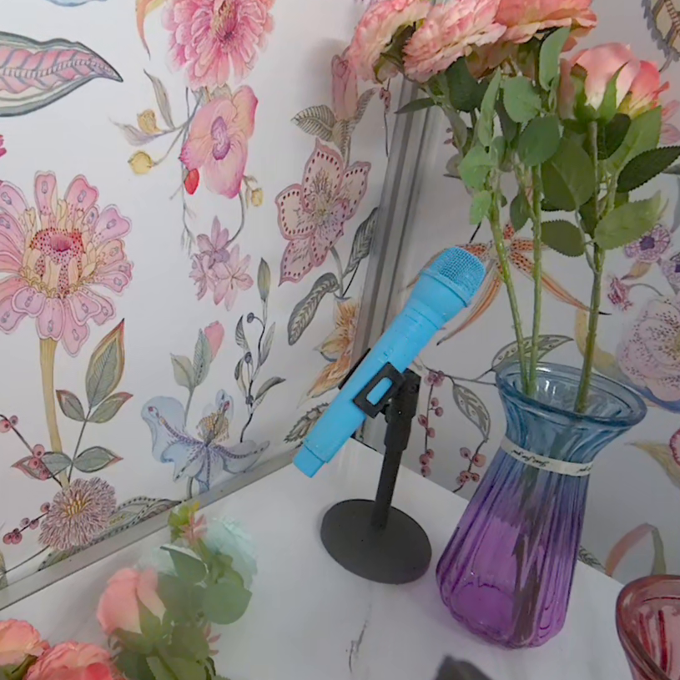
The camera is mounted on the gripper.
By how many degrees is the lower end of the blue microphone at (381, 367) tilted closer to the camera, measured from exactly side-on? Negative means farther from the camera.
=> 3
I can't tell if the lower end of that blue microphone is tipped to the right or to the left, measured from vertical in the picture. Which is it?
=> Left.
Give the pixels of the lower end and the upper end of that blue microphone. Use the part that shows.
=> (299, 468) and (471, 254)
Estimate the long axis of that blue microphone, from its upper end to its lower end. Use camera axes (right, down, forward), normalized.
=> [-0.62, 0.78, -0.04]
